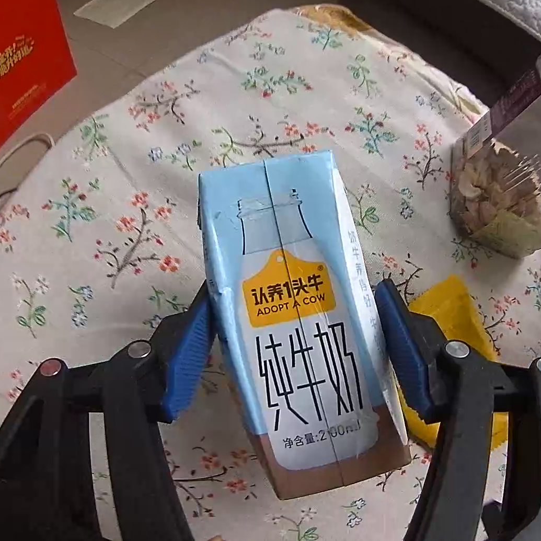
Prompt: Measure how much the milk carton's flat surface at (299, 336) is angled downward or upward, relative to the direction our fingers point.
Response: Up by 36 deg.

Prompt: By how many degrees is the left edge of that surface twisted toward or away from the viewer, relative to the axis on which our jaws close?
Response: Toward by 2 deg.

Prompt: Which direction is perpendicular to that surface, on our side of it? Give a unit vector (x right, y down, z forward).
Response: [-0.04, -0.16, -0.99]

